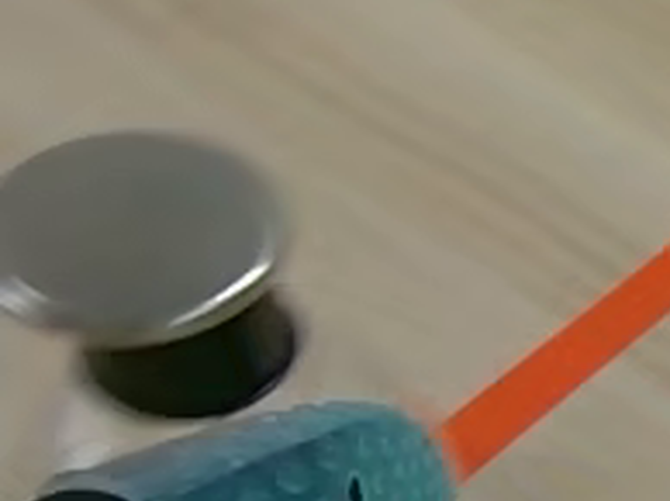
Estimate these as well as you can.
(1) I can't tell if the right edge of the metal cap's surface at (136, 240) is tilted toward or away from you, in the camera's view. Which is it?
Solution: Toward
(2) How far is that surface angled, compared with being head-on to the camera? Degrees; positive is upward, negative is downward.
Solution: 40
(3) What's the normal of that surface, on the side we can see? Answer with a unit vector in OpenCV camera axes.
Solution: (-0.14, -0.63, -0.77)
